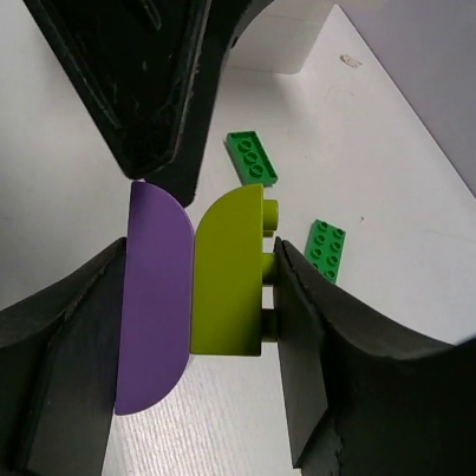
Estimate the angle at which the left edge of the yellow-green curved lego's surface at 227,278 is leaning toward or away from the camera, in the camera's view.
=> 0 degrees
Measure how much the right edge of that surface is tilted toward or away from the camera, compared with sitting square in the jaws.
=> 0 degrees
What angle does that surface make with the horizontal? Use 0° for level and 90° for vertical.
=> 28 degrees
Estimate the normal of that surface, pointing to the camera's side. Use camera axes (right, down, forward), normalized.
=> (0.02, -0.13, -0.99)
